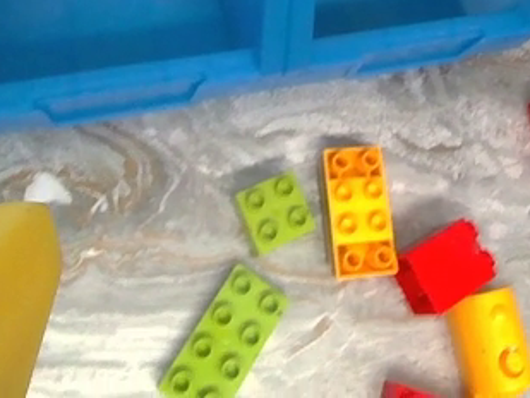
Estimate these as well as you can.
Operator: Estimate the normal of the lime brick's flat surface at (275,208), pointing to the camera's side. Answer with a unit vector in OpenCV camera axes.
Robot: x=0.18, y=-0.14, z=-0.97
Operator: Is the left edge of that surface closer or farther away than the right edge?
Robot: Closer
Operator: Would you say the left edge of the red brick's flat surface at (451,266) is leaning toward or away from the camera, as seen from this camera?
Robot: Toward
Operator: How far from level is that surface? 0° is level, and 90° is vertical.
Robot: 1°
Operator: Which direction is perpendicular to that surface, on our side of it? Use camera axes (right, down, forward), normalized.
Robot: x=0.16, y=-0.13, z=-0.98
